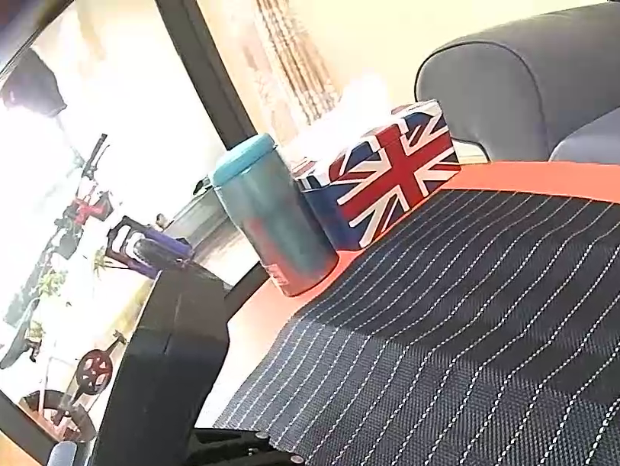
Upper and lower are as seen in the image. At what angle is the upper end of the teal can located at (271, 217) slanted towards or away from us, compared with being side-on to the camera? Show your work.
Ends: upper (232, 148); lower (315, 286)
Axis, lower to upper (right, down, forward): (-0.51, -0.81, -0.31)
Result: towards by 14 degrees

